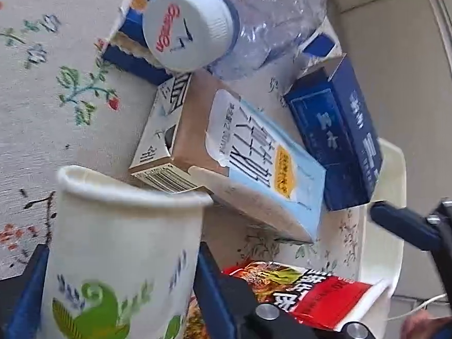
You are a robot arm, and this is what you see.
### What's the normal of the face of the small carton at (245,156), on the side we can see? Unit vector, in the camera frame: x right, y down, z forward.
x=0.74, y=-0.15, z=-0.65

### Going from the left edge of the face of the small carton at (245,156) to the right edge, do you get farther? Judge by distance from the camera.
yes

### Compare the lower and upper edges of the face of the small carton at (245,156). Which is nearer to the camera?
the lower edge

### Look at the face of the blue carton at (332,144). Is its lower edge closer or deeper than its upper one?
deeper

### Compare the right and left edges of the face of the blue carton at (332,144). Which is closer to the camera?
the right edge

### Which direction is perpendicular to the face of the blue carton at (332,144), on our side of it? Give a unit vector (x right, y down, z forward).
x=-0.44, y=0.55, z=-0.71

